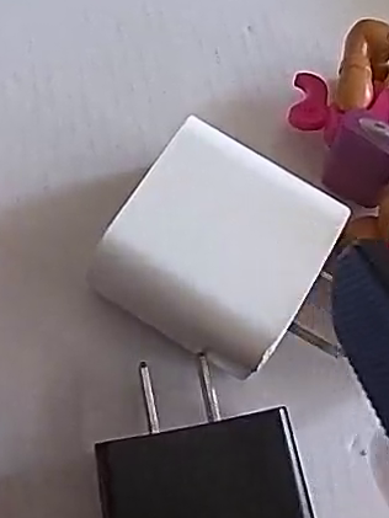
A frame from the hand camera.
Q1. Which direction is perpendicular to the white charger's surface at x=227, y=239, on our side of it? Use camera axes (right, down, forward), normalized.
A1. (0.15, -0.31, -0.94)

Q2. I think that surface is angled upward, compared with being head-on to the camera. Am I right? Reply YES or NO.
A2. YES

